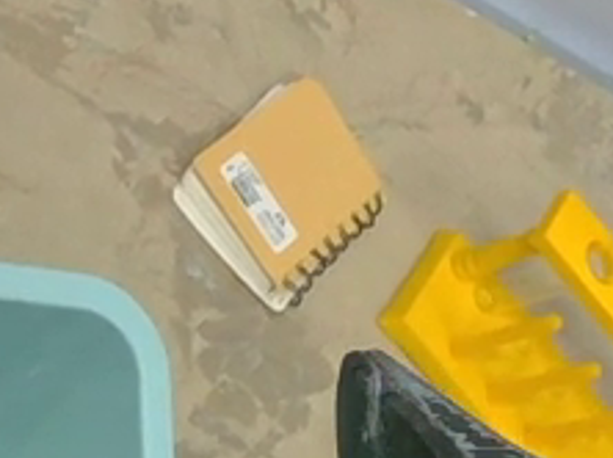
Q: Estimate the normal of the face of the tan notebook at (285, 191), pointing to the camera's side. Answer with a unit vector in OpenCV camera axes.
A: [0.62, -0.29, -0.73]
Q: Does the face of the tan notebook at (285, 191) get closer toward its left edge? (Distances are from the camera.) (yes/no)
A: Yes.
